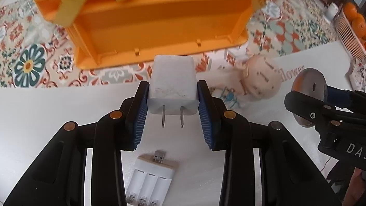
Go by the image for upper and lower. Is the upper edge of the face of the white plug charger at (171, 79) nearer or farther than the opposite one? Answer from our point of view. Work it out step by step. Normal (right, down, forward): (0.08, -0.40, -0.91)
Result: Farther
